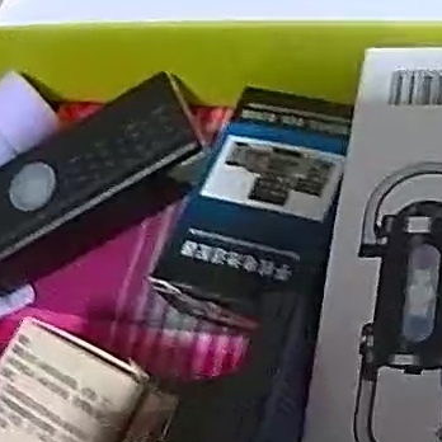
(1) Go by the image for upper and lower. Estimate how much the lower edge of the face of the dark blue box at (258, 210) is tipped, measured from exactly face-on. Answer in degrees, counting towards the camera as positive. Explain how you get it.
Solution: Normal (right, down, forward): x=-0.34, y=-0.49, z=-0.80
Result: 32
